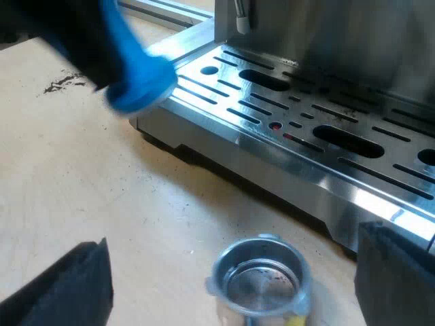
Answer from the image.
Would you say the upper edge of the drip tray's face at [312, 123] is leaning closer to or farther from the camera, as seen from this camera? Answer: Farther from the camera.
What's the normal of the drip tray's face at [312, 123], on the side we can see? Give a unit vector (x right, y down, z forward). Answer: x=-0.09, y=-0.76, z=-0.65
